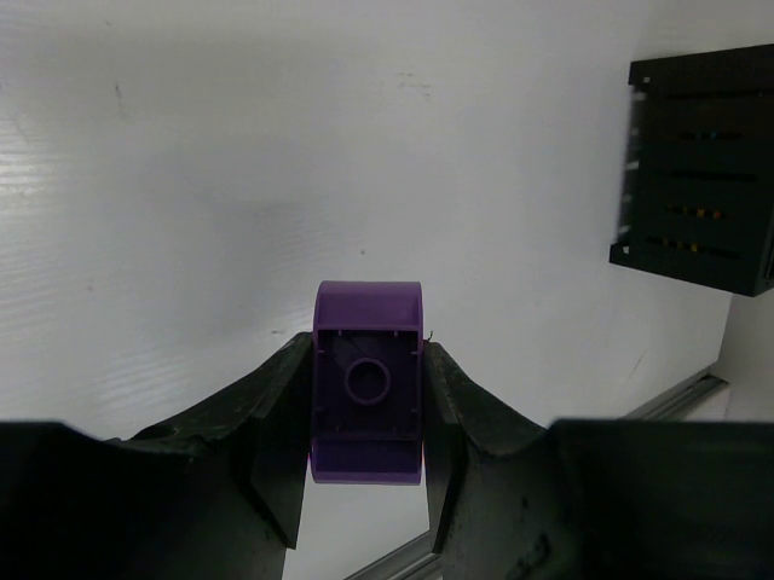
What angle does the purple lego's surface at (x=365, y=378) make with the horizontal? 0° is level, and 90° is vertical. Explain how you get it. Normal (right, down, forward): (-0.02, -0.20, -0.98)
Up: (0.54, 0.27, -0.80)
Result: 44 deg
